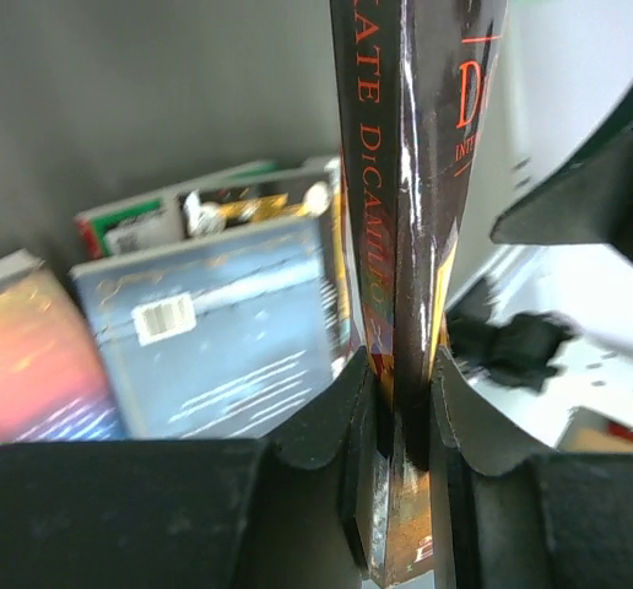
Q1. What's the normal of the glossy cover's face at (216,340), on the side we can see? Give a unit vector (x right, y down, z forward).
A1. [0.55, 0.28, -0.79]

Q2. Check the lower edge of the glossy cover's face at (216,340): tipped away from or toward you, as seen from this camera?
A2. away from me

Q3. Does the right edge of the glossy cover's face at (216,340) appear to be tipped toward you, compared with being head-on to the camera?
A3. no

